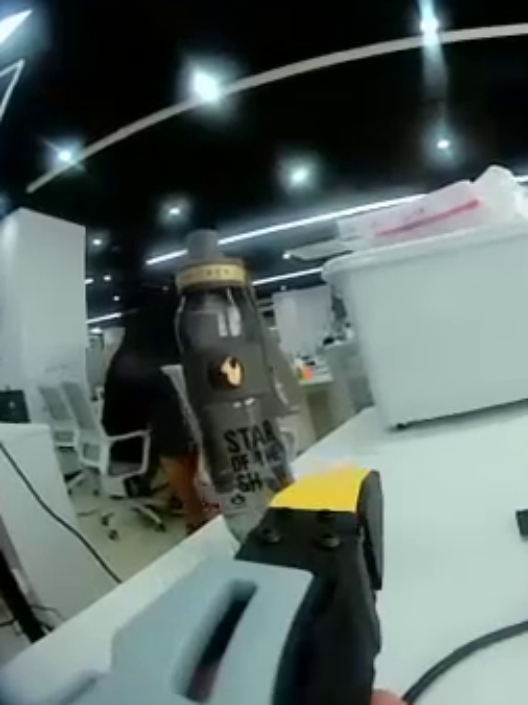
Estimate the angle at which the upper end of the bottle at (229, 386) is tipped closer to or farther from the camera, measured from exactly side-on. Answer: 3° farther
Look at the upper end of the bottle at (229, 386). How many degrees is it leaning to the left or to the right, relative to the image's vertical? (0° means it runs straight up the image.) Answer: 10° left
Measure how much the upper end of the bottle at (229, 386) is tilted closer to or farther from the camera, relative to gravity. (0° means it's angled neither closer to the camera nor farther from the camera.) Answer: 5° farther
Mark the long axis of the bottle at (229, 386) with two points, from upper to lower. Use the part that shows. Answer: (214, 231) and (270, 535)
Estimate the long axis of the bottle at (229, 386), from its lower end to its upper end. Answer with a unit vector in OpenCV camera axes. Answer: x=-0.14, y=-0.98, z=0.11
